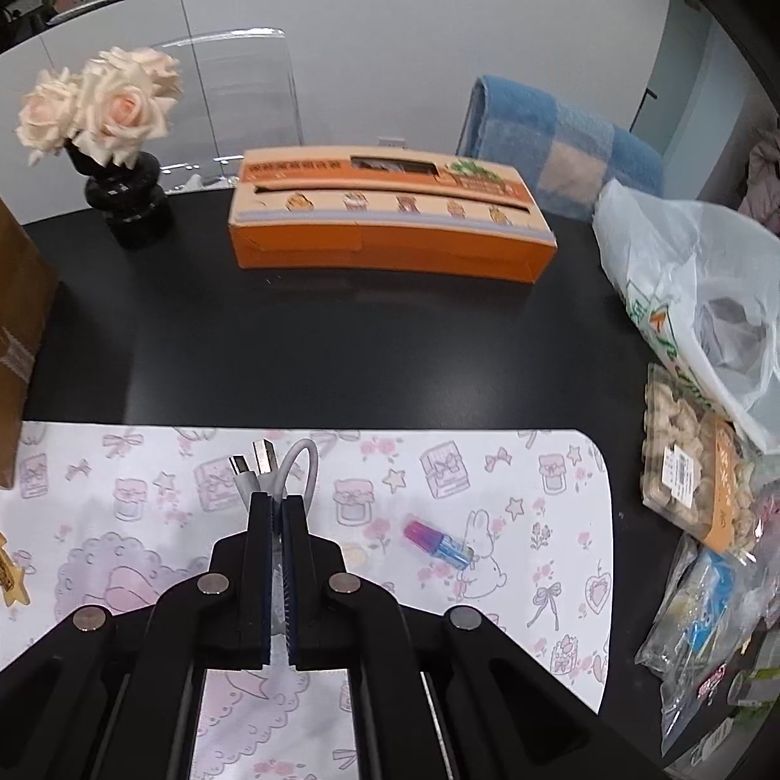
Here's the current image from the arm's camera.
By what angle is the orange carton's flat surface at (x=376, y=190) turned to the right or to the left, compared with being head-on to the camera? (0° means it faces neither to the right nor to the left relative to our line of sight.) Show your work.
Normal (right, down, forward): x=0.17, y=-0.39, z=-0.91
Result: 10 degrees to the right.
